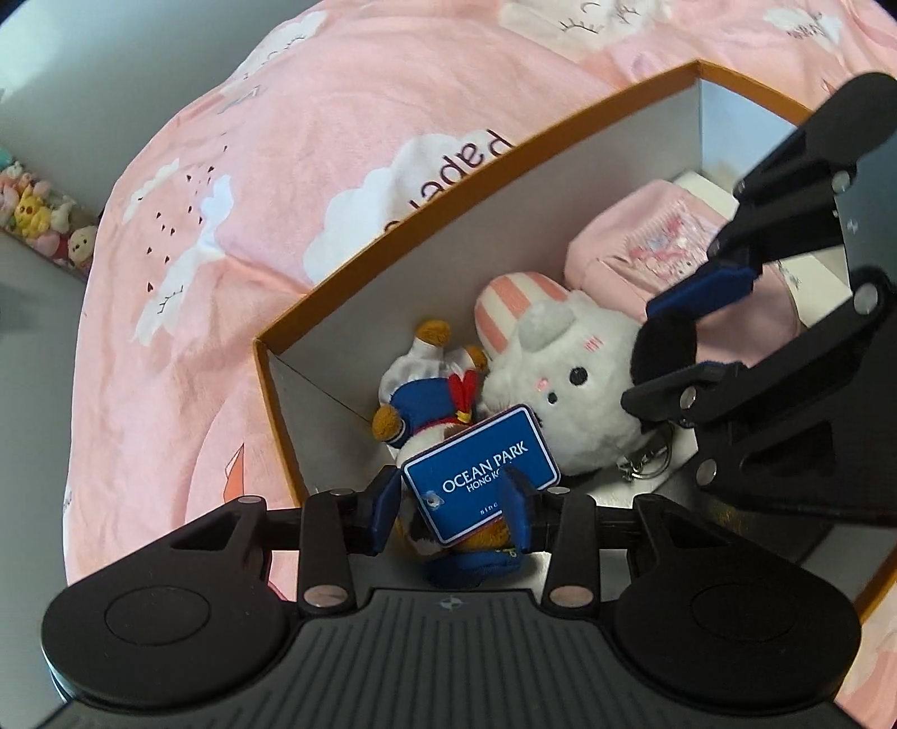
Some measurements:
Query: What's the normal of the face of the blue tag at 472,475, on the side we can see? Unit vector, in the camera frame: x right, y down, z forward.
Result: x=0.13, y=-0.28, z=-0.95
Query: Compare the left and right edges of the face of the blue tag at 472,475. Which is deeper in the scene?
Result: Right
